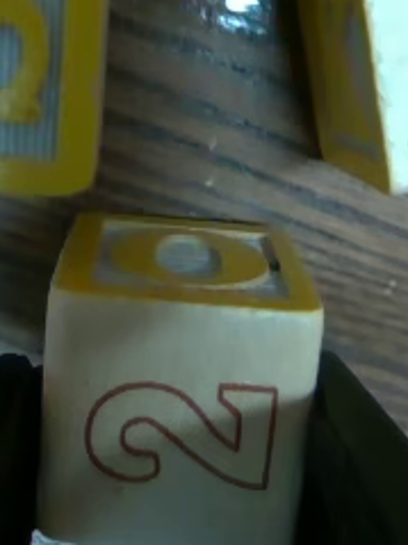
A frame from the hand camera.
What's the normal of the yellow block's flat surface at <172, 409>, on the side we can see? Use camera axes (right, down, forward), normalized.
(0.07, 0.27, -0.96)

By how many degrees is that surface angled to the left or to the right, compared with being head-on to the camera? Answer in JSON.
{"direction": "right", "degrees": 1}

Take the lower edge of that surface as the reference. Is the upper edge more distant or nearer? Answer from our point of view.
Nearer.

